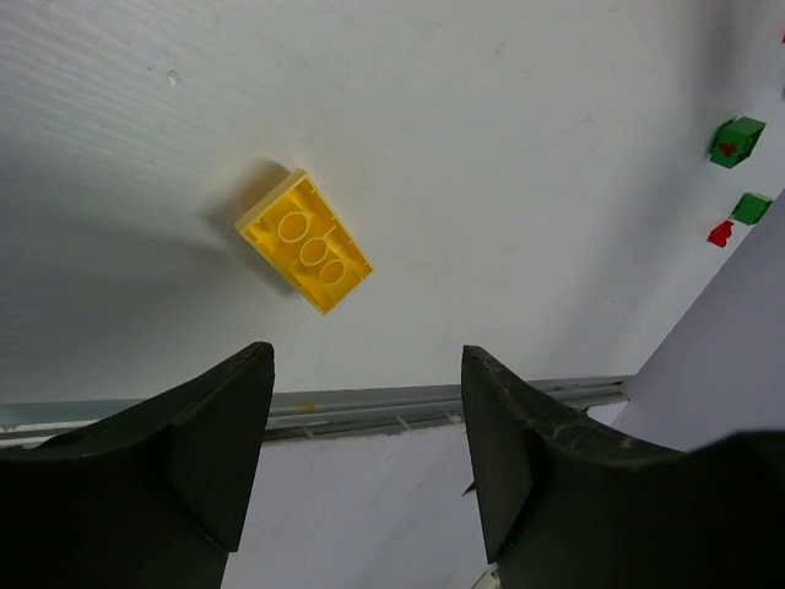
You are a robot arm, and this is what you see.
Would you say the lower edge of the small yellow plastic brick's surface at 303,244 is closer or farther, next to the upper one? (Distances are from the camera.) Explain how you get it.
Normal (right, down, forward): x=0.63, y=0.51, z=-0.59
Result: farther
